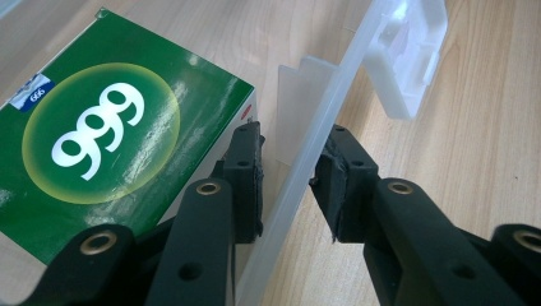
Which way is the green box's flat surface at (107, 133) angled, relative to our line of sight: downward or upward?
up
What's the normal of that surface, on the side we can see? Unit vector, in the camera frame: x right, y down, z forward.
x=0.04, y=-0.32, z=-0.95
